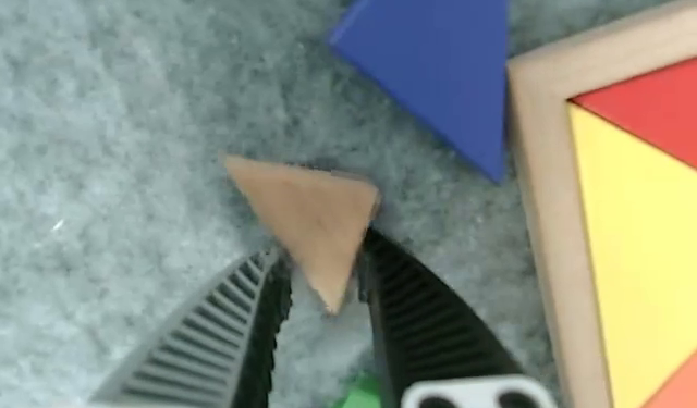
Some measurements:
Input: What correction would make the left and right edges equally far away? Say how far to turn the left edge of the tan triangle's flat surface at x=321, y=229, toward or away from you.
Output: 0°
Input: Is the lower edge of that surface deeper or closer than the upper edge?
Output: deeper
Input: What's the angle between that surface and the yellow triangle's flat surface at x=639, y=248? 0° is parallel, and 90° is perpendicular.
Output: 3°
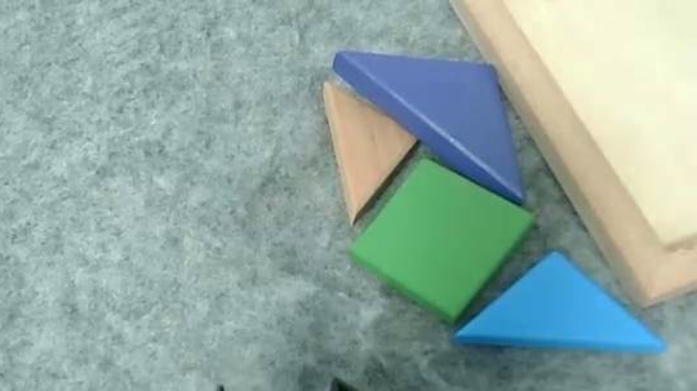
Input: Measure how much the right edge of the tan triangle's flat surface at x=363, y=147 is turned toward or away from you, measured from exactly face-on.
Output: toward by 1°
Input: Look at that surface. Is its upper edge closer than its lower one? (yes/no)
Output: no
